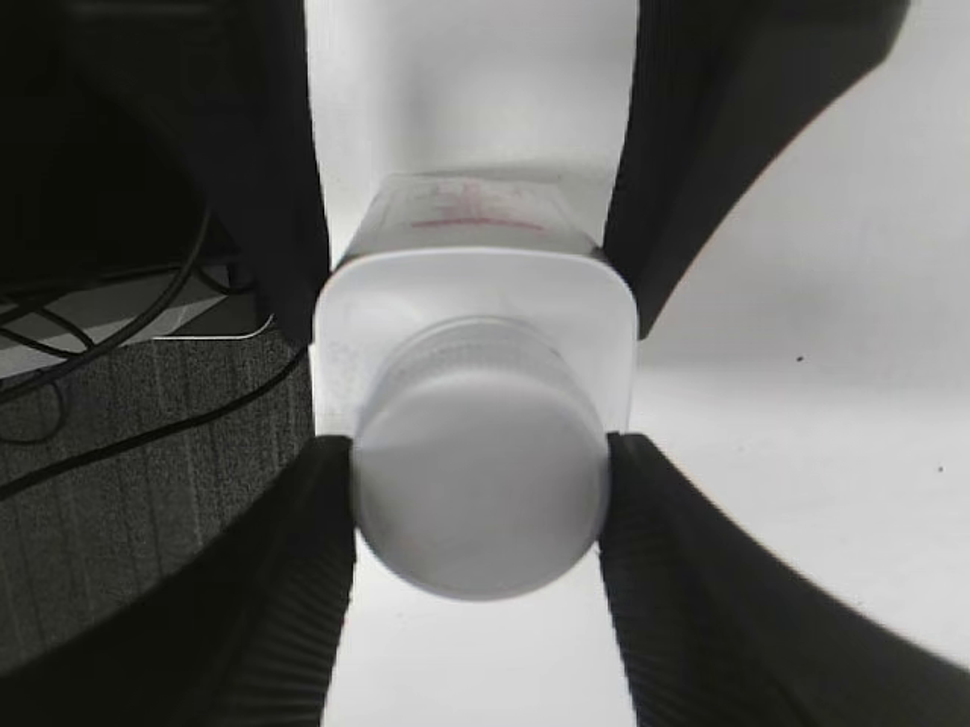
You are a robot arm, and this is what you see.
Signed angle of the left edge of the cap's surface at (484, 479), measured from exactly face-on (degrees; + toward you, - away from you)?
1
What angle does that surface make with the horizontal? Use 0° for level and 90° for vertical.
3 degrees.
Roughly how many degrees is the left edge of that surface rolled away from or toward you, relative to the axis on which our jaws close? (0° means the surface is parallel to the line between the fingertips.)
0 degrees.
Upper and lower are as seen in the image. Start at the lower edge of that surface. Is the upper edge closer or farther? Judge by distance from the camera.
Closer.
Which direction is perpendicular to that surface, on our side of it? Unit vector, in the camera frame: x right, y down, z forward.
x=0.02, y=0.34, z=-0.94
